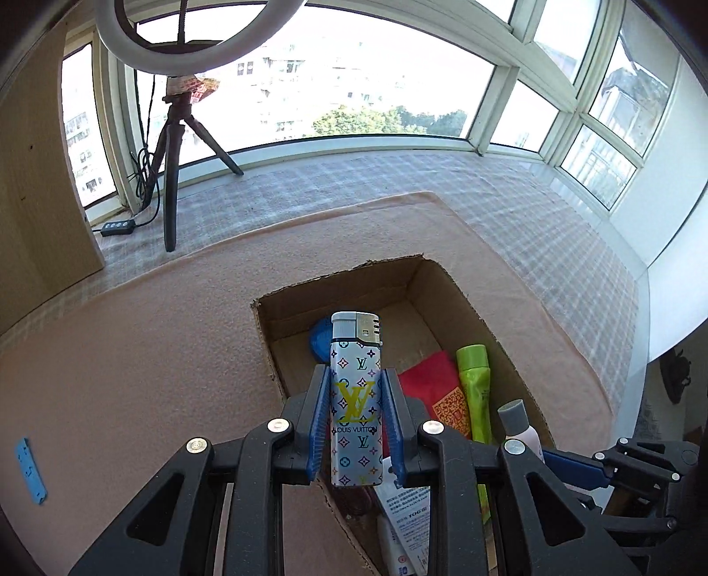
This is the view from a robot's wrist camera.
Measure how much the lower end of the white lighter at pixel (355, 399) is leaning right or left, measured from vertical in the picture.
0°.
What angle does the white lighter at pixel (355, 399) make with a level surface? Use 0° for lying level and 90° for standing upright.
13°.
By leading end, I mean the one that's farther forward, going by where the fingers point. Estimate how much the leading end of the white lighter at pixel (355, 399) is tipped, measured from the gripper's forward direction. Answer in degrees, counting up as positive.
52
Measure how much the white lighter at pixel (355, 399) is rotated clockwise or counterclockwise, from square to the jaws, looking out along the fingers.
0°.
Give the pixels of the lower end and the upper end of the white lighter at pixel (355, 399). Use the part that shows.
(355, 486) and (356, 311)
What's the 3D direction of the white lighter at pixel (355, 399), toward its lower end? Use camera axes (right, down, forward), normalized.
(-0.01, 0.90, -0.43)
